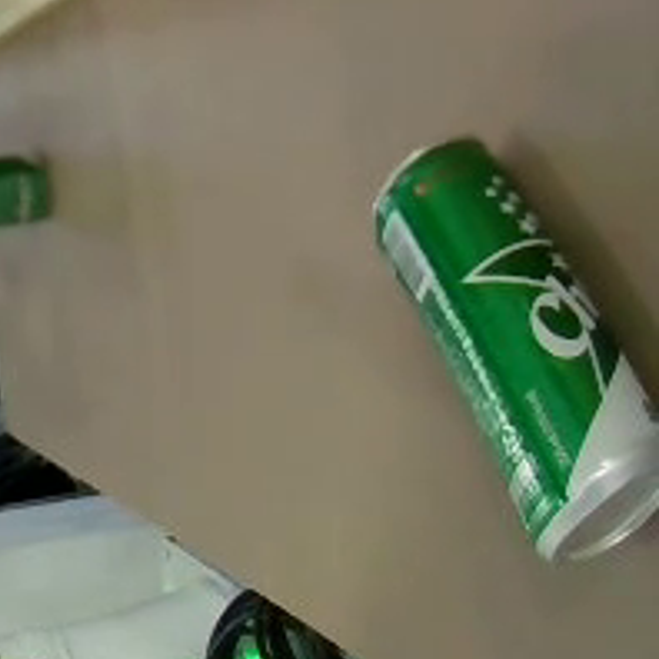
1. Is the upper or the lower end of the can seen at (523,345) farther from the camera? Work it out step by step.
Ends: upper (407,161); lower (623,537)
Axis, lower to upper (right, down, forward): x=-0.41, y=-0.74, z=0.53
Result: The upper end
